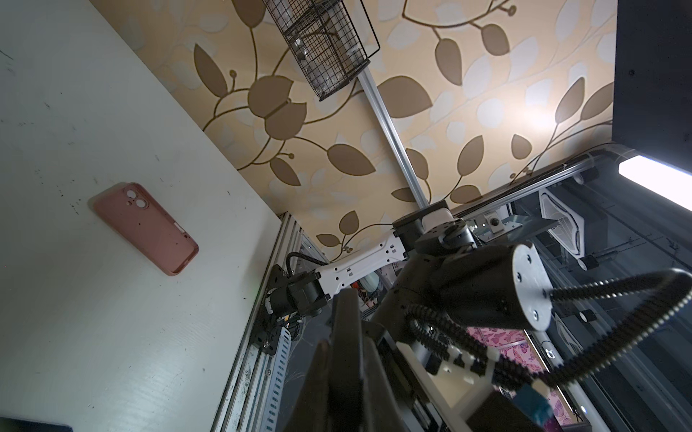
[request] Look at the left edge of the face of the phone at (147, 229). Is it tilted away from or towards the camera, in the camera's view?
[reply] towards
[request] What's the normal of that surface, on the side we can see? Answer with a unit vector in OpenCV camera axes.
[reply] (0.85, -0.41, -0.33)
